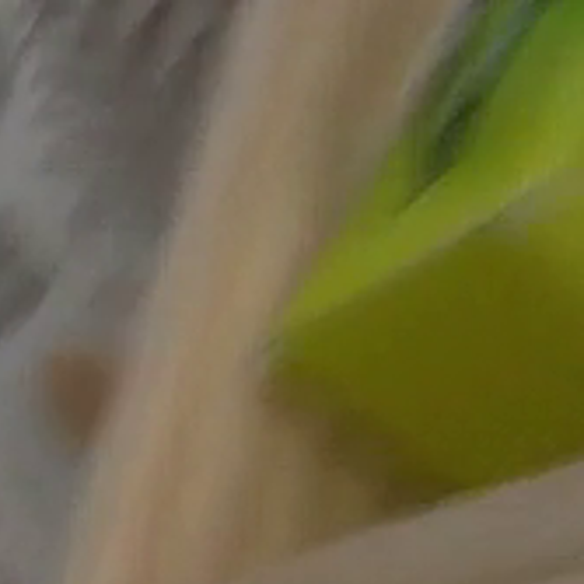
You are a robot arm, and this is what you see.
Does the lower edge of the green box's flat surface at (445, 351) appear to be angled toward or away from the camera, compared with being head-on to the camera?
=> Away from the camera.
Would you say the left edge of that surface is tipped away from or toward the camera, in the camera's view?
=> Away from the camera.
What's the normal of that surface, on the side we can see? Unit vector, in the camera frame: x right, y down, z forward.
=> x=-0.35, y=0.63, z=-0.69
